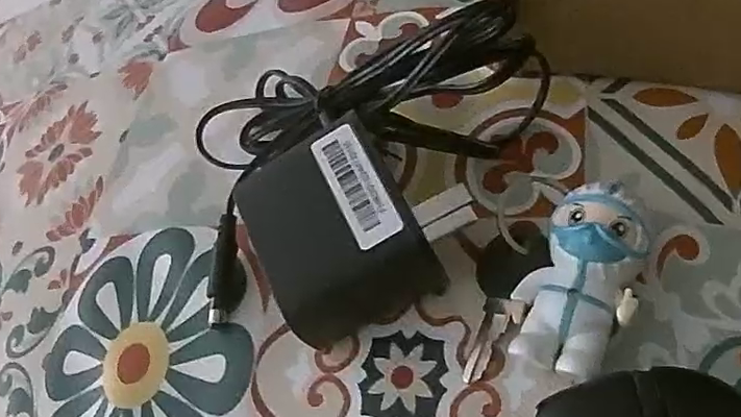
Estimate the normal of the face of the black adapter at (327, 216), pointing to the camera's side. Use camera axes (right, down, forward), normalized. [-0.33, -0.40, -0.86]
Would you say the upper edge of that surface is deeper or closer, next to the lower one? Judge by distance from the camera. deeper
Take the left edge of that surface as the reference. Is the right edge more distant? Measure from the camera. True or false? false
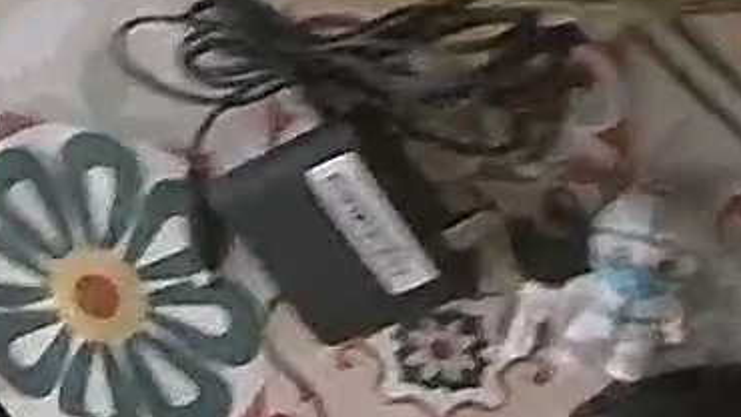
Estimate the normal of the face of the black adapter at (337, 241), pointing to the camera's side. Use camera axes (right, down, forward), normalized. [-0.23, 0.32, -0.92]
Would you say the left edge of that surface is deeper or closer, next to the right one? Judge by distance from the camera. deeper
